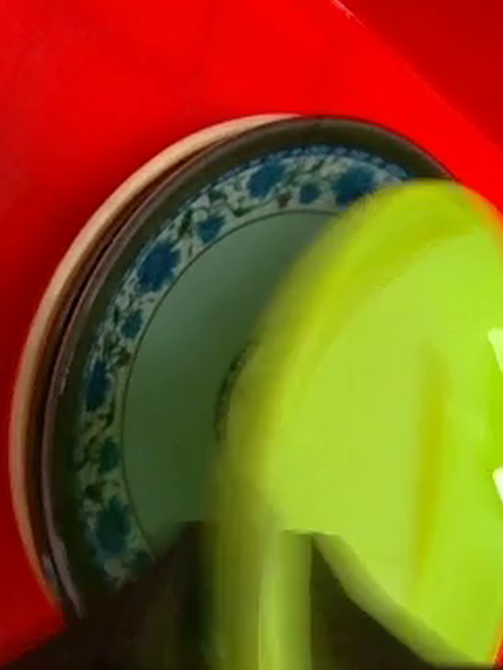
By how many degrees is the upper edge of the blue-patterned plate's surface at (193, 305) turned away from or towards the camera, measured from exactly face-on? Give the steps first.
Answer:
Normal (right, down, forward): x=0.59, y=0.08, z=-0.80
Result: 4 deg towards.
